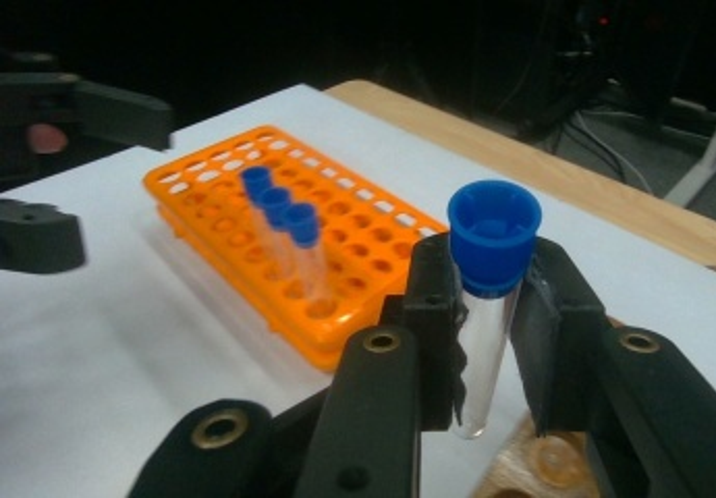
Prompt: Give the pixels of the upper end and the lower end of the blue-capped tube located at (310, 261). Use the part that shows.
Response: (298, 203) and (321, 318)

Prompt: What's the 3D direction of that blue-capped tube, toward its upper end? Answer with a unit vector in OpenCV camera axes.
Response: (-0.05, -0.67, -0.74)

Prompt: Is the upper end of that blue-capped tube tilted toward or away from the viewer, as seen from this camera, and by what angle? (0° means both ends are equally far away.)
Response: toward by 49 deg

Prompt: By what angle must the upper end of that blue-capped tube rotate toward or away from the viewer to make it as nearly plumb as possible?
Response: turn it away from the viewer by 6 deg

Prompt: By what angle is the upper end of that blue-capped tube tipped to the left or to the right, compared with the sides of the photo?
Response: left by 12 deg

